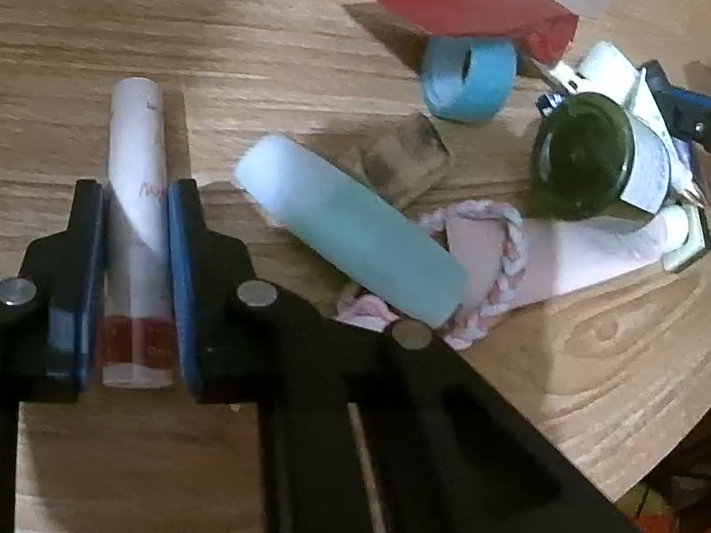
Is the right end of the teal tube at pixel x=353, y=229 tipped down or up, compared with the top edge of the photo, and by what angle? Down by 38°.
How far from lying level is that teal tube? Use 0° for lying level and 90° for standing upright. 8°.
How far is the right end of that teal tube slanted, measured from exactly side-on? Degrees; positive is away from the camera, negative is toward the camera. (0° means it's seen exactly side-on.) -3
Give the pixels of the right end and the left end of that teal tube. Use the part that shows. x=456, y=308 and x=248, y=148
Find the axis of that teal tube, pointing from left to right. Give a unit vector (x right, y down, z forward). [0.78, 0.62, 0.00]
